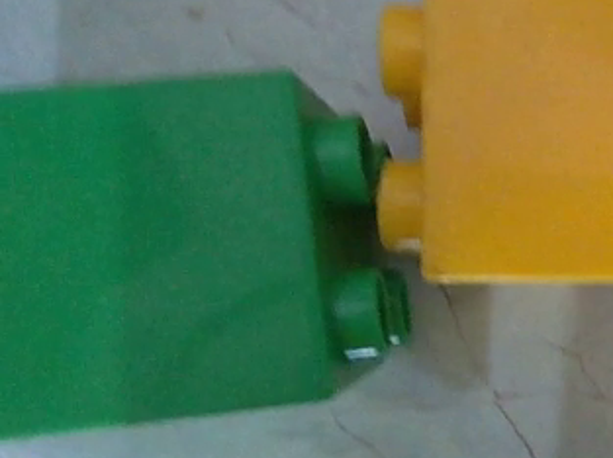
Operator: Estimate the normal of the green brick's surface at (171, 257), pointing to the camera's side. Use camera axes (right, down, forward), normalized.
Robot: [-0.24, -0.08, -0.97]
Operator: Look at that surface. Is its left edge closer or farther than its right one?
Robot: Farther.
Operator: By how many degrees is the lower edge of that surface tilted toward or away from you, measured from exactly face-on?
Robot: 2° toward me.
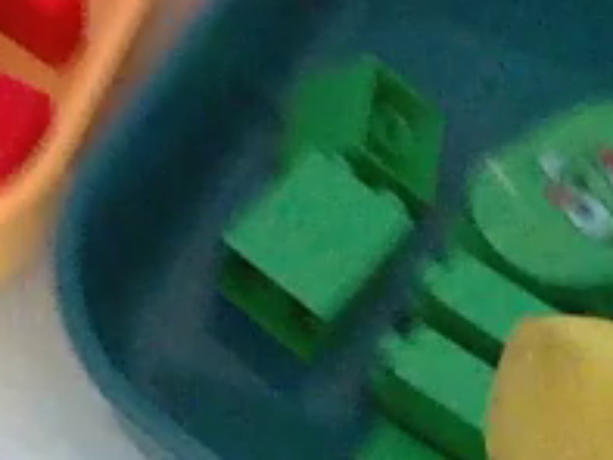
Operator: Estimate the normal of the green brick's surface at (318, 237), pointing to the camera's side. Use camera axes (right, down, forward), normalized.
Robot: [0.16, -0.44, -0.88]
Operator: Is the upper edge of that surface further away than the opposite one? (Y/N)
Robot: Y
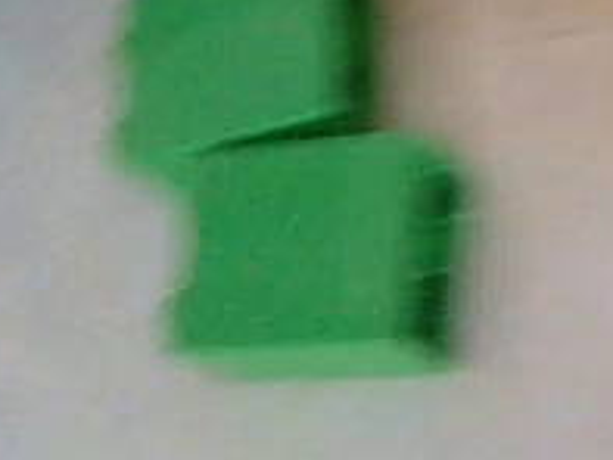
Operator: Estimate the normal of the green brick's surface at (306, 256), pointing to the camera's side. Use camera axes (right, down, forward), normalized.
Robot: [-0.54, -0.38, -0.75]
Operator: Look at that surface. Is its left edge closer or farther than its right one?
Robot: Farther.
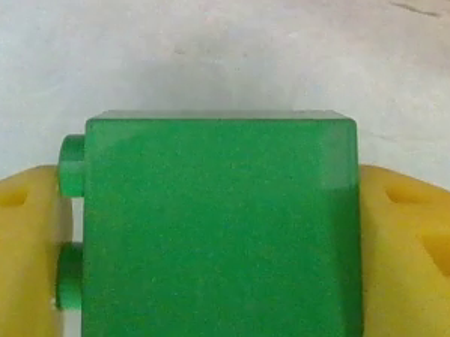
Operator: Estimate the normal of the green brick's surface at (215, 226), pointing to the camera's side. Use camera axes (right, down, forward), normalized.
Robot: [0.03, 0.14, -0.99]
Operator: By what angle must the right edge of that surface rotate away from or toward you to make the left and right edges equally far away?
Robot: Turn it 1° toward me.
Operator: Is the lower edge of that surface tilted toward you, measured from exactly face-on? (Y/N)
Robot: N
